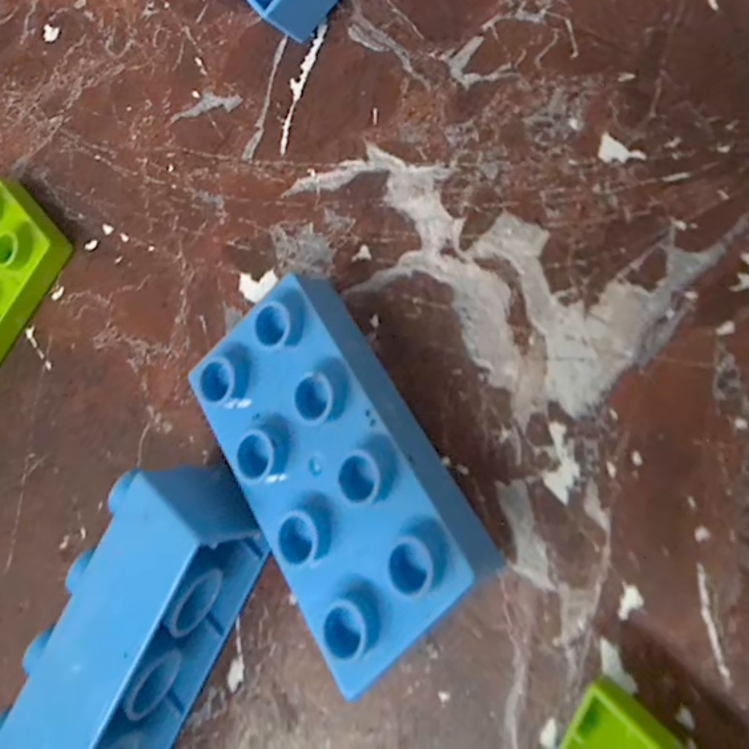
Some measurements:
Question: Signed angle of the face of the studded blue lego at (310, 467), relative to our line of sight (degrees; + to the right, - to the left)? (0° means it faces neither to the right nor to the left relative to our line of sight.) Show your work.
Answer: Normal (right, down, forward): [-0.39, -0.05, -0.92]
Result: -26

